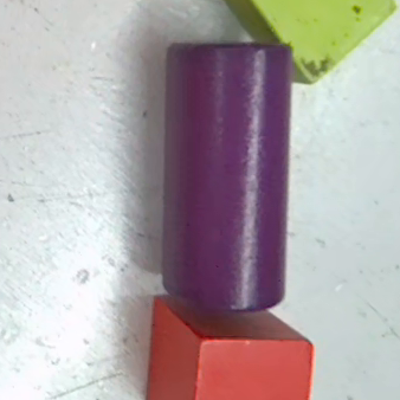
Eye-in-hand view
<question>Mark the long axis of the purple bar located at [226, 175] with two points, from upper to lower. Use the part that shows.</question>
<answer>[230, 44] and [221, 310]</answer>
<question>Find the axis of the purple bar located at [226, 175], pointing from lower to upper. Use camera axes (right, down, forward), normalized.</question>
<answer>(0.05, -0.98, -0.19)</answer>
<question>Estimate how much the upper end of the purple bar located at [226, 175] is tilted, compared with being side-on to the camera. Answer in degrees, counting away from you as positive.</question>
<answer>-9</answer>
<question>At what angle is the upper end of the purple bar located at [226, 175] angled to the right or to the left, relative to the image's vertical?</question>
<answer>2° to the right</answer>
